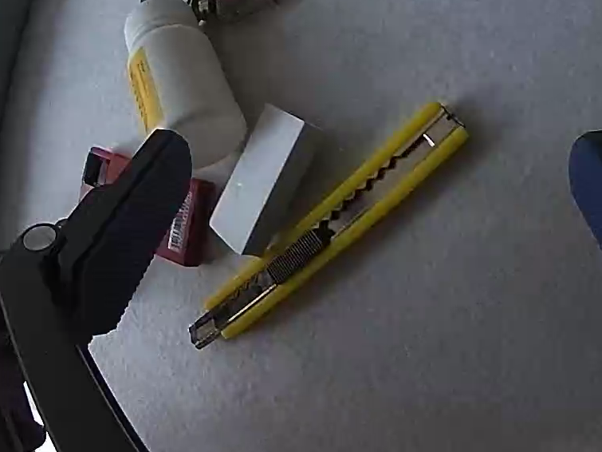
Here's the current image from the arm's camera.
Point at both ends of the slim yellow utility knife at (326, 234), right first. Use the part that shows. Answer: (454, 113) and (192, 343)
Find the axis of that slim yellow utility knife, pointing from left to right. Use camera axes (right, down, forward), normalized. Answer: [0.69, -0.64, -0.35]
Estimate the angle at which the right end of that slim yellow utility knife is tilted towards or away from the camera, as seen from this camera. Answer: Towards by 22 degrees.
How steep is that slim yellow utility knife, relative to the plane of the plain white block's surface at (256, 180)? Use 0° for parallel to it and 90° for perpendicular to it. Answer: 7 degrees.
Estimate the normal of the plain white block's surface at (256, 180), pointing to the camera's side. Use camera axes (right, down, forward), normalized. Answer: [-0.69, -0.17, -0.71]
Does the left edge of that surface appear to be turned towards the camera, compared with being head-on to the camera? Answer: No.
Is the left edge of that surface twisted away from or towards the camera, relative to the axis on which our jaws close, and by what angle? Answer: Away by 35 degrees.
